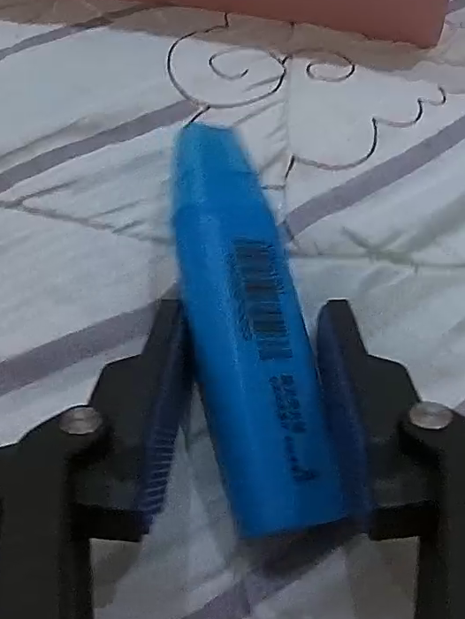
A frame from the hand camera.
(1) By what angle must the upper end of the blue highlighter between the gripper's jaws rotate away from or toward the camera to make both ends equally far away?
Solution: Turn it 25° toward the camera.
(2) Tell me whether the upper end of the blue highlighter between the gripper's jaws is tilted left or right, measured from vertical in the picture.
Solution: Left.
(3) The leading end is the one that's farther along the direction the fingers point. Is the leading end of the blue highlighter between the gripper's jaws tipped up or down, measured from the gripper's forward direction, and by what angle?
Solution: 38° up.
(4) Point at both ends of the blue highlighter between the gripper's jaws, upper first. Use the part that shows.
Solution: (202, 121) and (295, 530)
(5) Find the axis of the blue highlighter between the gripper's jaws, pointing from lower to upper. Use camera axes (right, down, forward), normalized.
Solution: (-0.19, -0.90, 0.40)
